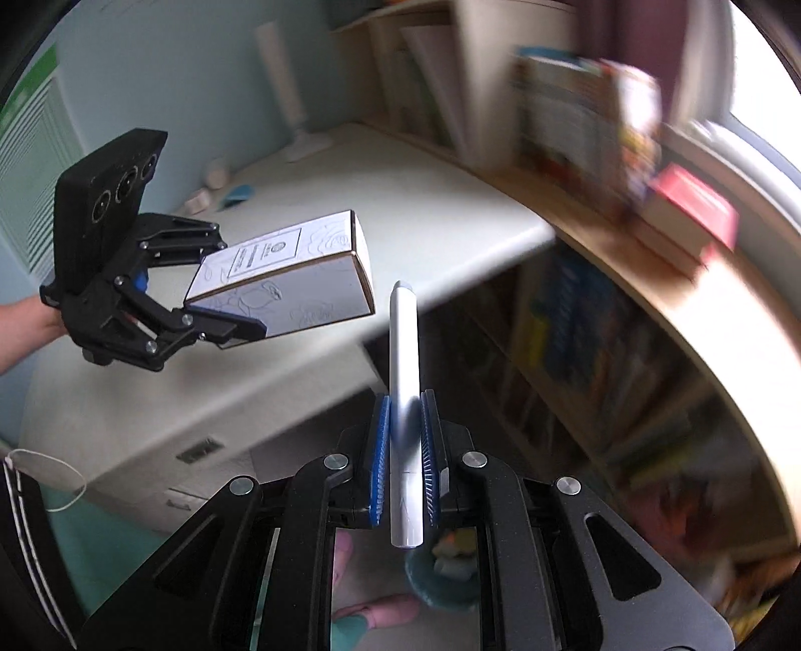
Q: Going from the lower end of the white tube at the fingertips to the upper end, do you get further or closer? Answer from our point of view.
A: Further.
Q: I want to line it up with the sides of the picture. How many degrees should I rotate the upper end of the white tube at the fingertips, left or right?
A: Turn it 1° right.
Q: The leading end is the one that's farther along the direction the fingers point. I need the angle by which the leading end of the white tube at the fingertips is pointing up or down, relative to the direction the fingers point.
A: 45° up.
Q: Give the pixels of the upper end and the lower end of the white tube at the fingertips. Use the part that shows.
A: (402, 281) and (408, 548)
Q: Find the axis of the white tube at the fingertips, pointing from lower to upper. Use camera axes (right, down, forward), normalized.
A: (-0.02, -0.86, 0.51)
